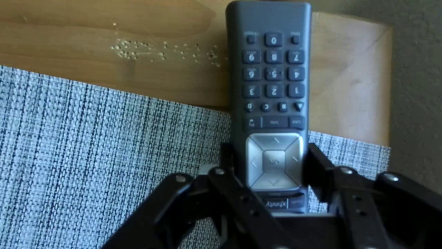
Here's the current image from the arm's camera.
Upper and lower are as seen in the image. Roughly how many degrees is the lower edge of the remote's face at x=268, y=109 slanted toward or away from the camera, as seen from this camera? 0 degrees
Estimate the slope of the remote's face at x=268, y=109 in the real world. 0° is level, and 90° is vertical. 11 degrees
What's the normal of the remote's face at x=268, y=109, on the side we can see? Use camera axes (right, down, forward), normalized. x=0.01, y=0.06, z=-1.00
